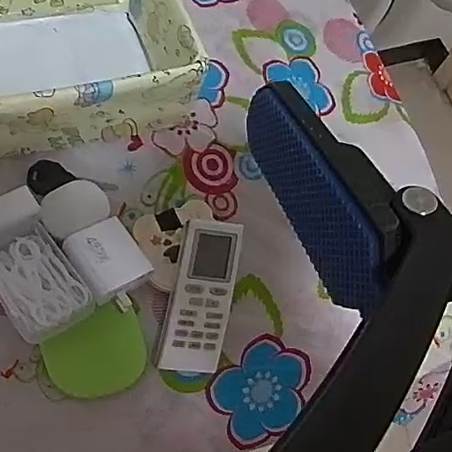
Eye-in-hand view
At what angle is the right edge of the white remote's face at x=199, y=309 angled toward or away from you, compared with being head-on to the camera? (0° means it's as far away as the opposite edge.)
18 deg away.

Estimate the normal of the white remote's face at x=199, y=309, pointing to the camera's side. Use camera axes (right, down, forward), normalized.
[0.34, -0.17, -0.92]

